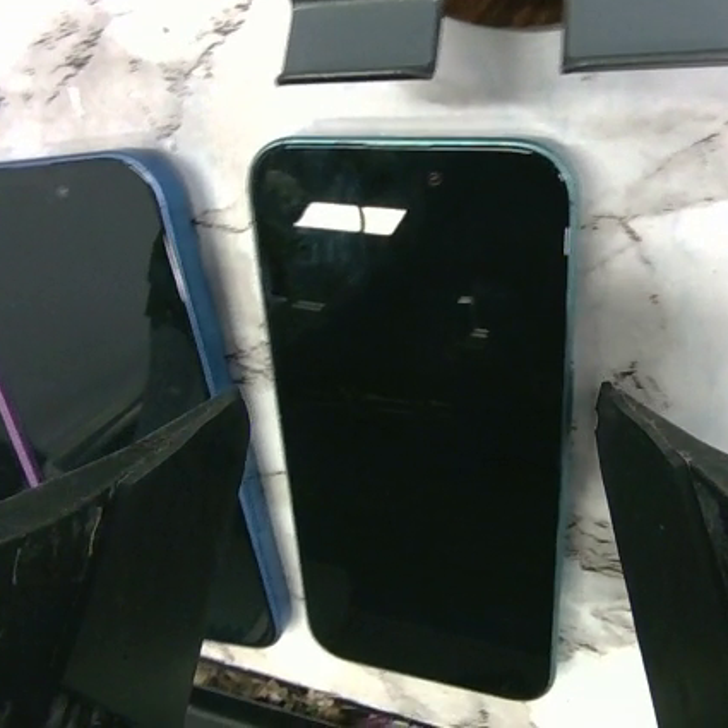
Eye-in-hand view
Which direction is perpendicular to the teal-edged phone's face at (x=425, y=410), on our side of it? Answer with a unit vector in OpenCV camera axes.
[-0.36, 0.42, -0.83]
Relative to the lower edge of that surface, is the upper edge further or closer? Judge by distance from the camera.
closer
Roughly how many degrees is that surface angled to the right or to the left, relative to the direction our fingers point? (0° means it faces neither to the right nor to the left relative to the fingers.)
left by 17 degrees
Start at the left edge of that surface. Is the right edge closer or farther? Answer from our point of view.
closer
